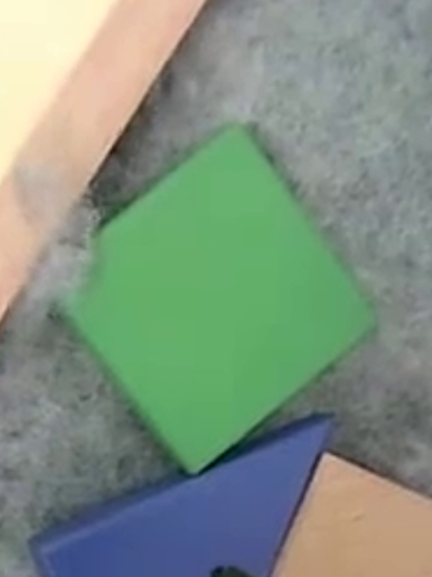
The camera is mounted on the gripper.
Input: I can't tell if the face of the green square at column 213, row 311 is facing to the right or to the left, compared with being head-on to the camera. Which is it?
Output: Right
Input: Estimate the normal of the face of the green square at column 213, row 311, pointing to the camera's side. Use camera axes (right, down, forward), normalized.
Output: (0.24, -0.02, -0.97)
